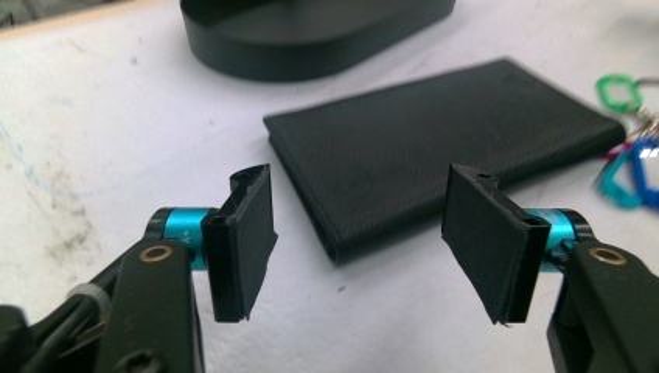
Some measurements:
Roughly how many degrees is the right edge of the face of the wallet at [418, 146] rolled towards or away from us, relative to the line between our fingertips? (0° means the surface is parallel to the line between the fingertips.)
2 degrees away

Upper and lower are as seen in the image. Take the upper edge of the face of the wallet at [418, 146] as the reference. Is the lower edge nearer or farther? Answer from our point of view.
nearer

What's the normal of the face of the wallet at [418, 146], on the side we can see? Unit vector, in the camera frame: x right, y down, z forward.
(0.03, -0.65, -0.76)

